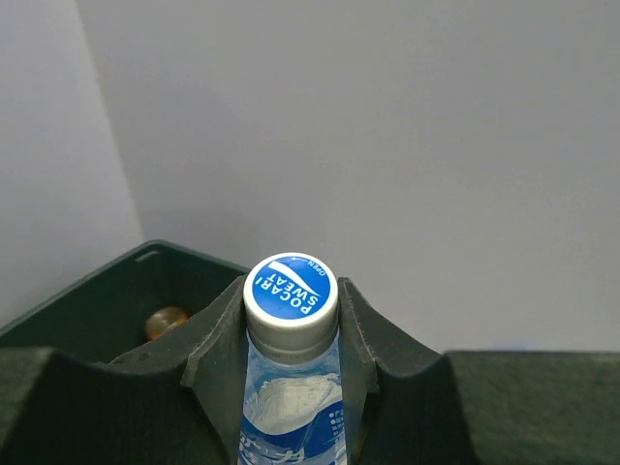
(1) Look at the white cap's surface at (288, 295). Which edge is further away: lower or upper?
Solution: the upper edge
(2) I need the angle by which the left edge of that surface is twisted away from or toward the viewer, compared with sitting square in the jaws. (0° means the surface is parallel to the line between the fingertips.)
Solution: toward the viewer by 1 degree
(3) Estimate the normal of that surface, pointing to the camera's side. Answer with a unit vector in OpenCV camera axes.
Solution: x=0.01, y=-0.65, z=-0.76
